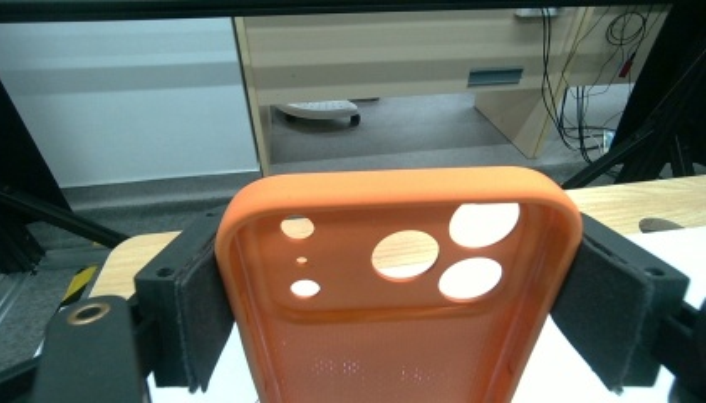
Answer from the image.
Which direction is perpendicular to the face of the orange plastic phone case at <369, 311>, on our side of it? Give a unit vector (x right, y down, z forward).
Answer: x=0.05, y=0.48, z=-0.88
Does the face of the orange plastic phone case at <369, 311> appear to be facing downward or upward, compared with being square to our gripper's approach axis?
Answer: Down.
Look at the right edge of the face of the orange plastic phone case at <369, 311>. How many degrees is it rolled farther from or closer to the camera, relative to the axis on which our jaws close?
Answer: Farther by 3°.
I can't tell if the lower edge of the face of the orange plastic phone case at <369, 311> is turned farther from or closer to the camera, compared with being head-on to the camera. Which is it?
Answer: Farther.
